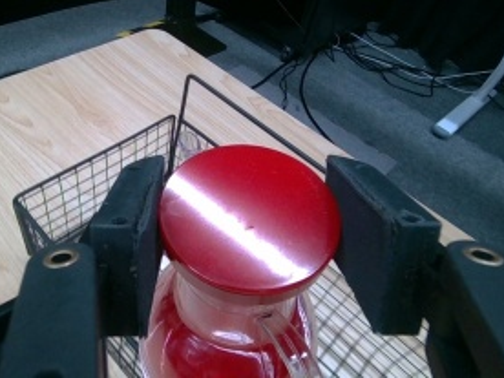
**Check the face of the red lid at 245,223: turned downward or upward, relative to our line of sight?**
up

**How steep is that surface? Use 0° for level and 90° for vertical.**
6 degrees

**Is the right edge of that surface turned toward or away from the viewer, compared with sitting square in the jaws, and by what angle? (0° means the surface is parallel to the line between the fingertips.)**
away by 2 degrees

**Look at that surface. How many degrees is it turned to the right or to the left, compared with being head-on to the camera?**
right by 9 degrees

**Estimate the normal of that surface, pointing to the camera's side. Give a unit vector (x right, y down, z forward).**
x=0.14, y=-0.61, z=-0.78

